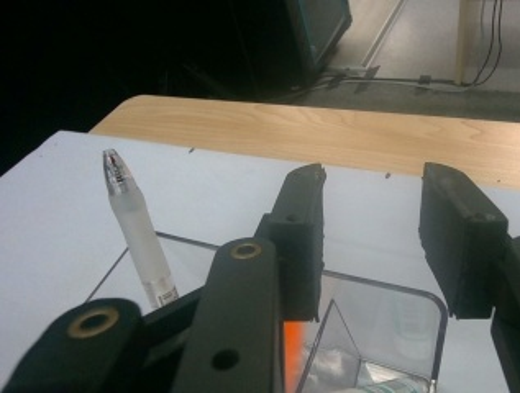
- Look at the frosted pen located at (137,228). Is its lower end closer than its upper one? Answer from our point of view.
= Nope.
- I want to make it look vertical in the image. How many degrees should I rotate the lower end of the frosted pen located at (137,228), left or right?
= Turn it 20 deg left.
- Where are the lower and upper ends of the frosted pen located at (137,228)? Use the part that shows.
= (165,305) and (109,149)
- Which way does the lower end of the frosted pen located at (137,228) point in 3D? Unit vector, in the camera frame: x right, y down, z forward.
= (0.19, 0.93, 0.33)
